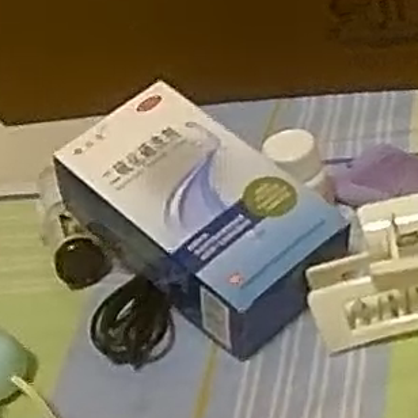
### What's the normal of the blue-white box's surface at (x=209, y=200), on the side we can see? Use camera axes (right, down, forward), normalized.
[-0.04, -0.62, -0.78]

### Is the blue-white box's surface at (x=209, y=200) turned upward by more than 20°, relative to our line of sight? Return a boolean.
true

